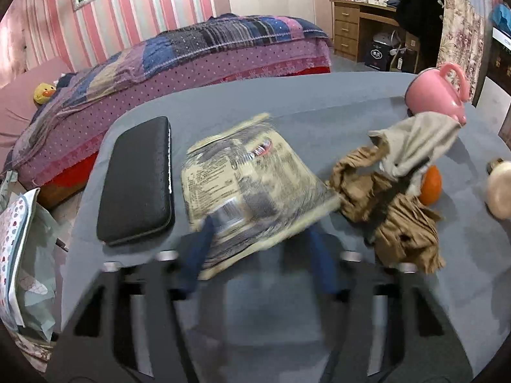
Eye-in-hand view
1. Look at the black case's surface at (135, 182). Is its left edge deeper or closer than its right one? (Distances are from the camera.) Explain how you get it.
Normal (right, down, forward): (-0.10, -0.55, -0.83)
Result: deeper
